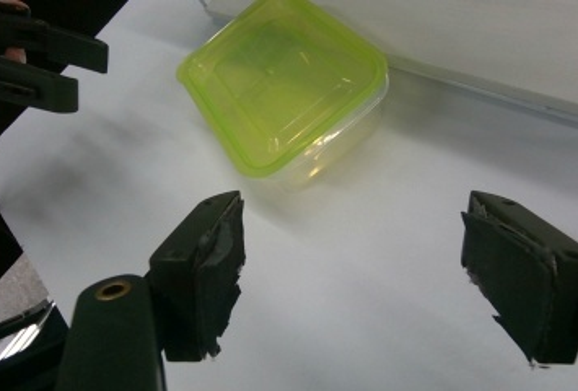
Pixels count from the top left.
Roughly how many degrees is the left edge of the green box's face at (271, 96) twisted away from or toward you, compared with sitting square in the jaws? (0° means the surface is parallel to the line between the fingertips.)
16° away from me
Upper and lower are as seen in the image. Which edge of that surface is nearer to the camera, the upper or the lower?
the lower edge
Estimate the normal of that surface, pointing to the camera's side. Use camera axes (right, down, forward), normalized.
(-0.35, -0.48, -0.80)
